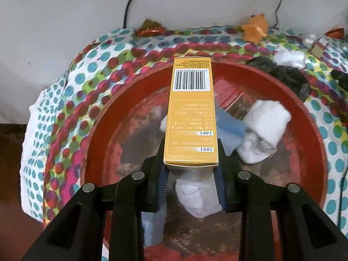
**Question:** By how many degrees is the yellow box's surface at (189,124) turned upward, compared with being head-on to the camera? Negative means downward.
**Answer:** 21

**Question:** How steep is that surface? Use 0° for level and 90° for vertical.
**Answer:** 5 deg

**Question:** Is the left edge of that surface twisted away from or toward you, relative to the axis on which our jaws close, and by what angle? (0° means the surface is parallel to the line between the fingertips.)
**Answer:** 6 deg away

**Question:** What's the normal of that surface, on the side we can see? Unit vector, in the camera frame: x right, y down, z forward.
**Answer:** x=-0.18, y=-0.32, z=-0.93

